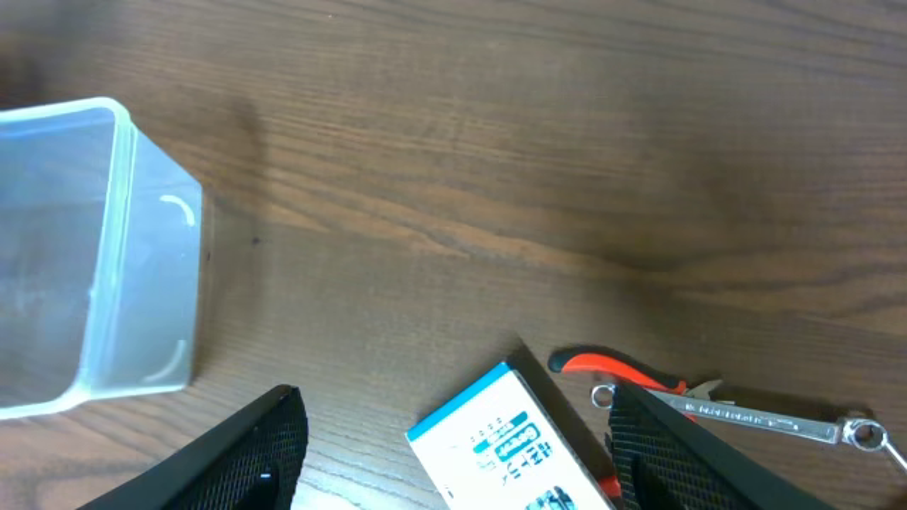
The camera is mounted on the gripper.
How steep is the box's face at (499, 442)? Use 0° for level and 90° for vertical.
5°.
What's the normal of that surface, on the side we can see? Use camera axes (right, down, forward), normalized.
[-0.19, -0.27, -0.94]
